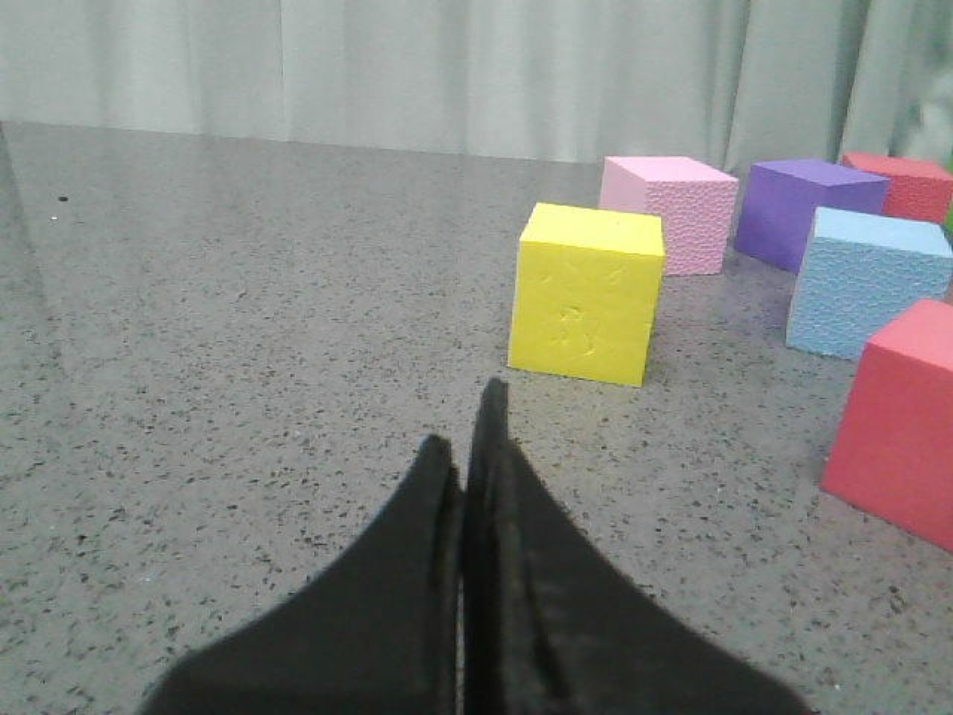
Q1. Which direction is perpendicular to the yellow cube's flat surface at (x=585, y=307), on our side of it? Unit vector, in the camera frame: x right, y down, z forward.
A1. (-0.21, 0.44, -0.87)

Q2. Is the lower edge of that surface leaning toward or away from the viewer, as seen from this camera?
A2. Away

